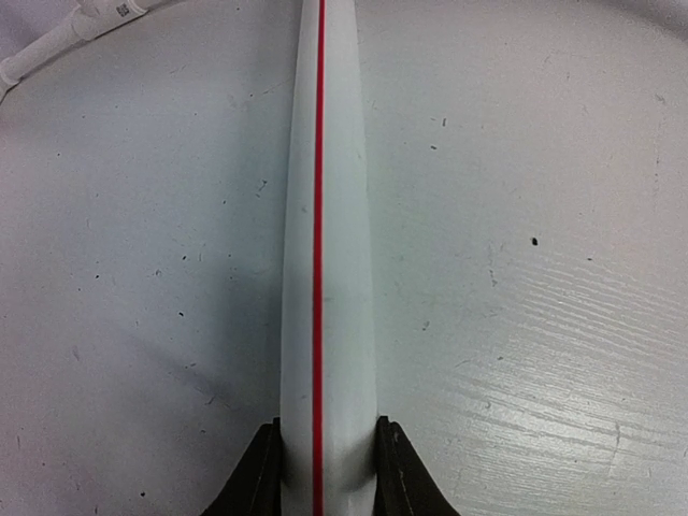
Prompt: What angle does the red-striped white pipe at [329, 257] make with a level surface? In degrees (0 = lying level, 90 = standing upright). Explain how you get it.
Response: Ends: upper [331, 0]; lower [328, 515]
Axis, lower to upper (right, down, forward): (-0.01, -0.94, 0.33)
Up: (-0.17, -0.34, -0.92)
Result: 1 degree.

